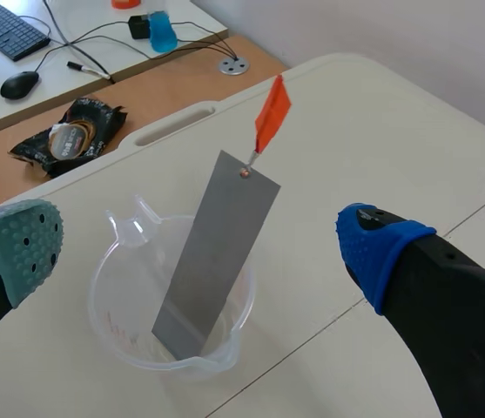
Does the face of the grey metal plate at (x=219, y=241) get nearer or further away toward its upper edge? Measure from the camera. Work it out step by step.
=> Normal (right, down, forward): (-0.55, 0.13, -0.82)
Result: Nearer
